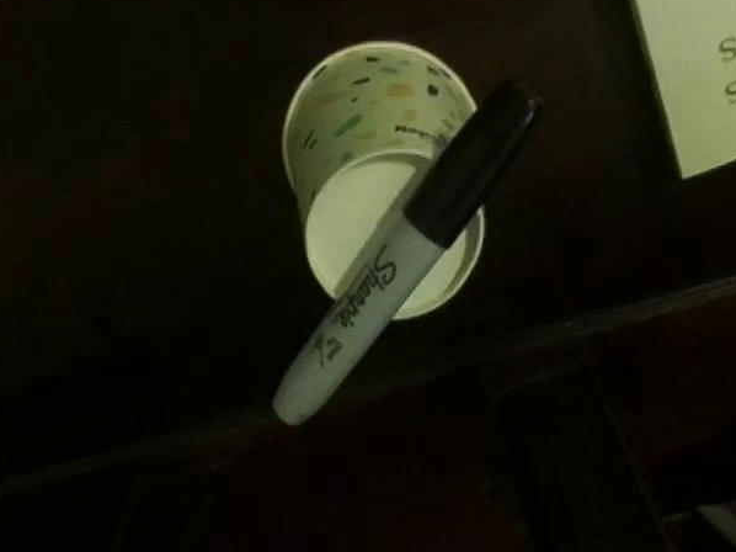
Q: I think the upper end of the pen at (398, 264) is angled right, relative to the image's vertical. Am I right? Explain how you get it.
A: Ends: upper (524, 92); lower (284, 421)
Result: Yes
